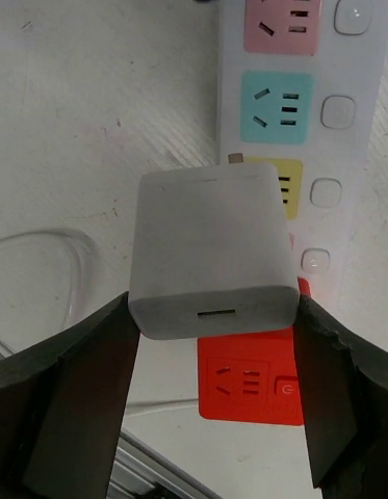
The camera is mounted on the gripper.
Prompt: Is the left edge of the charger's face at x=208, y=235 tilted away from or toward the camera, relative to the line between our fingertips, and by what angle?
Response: 5° away

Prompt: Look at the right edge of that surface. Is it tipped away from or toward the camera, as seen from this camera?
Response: toward

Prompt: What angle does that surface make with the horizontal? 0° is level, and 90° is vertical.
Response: 62°

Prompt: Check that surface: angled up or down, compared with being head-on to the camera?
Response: up

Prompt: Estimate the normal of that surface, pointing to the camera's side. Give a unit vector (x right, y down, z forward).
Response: x=-0.16, y=-0.57, z=-0.80

